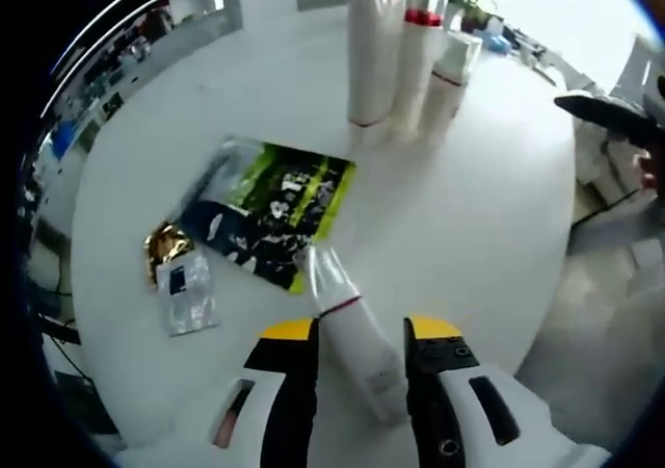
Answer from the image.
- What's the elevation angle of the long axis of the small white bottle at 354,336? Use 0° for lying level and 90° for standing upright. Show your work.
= Ends: upper 311,246; lower 403,420
Axis, lower to upper (right, down, forward): (-0.41, -0.82, 0.40)
Up: (-0.07, -0.40, -0.92)
Result: 1 degree.
